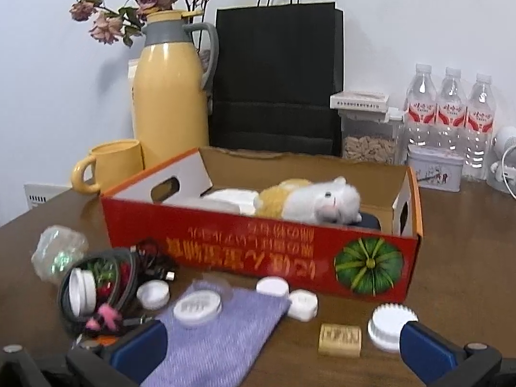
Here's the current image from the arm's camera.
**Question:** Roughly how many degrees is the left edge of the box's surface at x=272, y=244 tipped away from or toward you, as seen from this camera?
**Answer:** 21° away from me.

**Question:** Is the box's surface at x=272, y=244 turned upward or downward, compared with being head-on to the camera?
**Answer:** Downward.

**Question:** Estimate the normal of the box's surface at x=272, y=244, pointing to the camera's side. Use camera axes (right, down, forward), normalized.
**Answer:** [-0.35, 0.37, -0.86]

